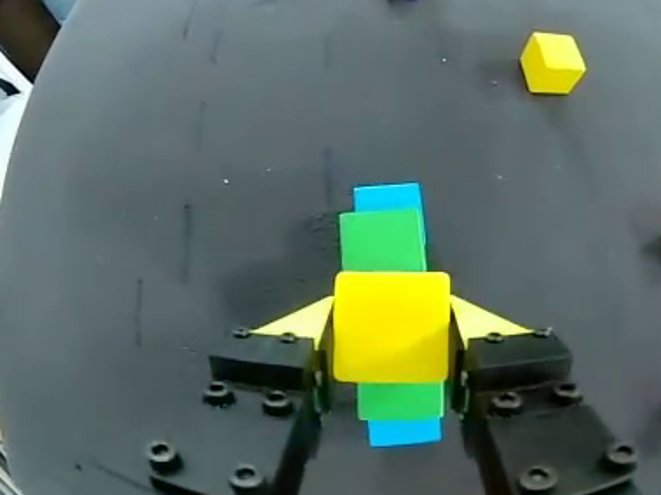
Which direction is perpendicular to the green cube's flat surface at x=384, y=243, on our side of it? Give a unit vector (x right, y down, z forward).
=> (-0.12, -0.18, -0.98)
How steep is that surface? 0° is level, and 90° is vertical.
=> 0°
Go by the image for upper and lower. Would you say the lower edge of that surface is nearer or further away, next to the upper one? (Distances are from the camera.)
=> nearer
